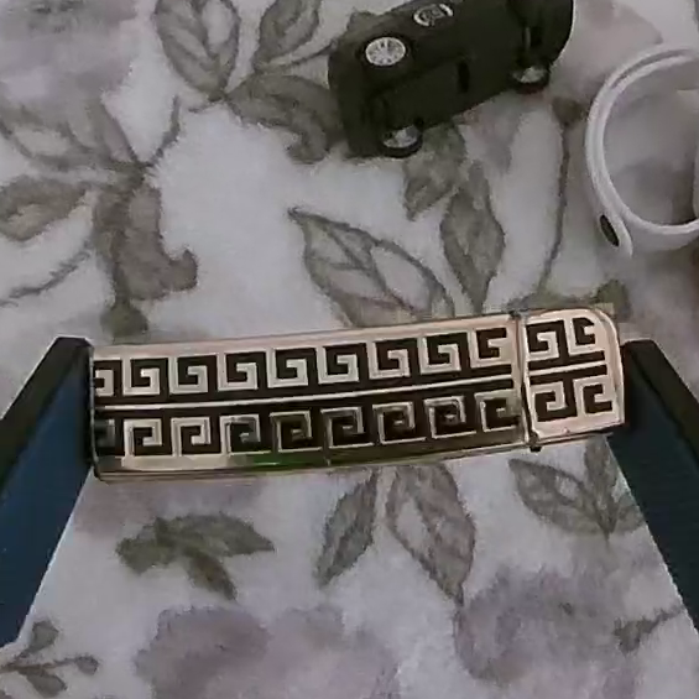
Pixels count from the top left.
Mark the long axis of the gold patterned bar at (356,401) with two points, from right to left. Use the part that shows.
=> (621,365) and (90,415)
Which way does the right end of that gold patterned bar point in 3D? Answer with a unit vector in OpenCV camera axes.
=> x=1.00, y=-0.09, z=-0.01
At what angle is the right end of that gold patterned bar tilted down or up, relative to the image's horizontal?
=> 5° up
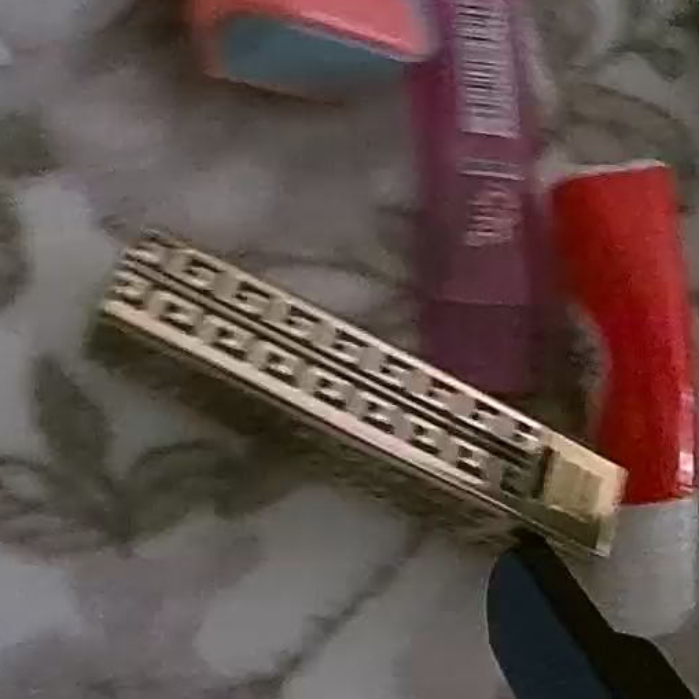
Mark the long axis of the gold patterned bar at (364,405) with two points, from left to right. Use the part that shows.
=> (111,277) and (615,534)
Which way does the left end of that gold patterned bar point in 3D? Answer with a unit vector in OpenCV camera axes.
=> x=-0.87, y=-0.45, z=-0.21
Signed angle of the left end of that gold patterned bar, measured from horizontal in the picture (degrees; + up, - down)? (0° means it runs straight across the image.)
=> 27
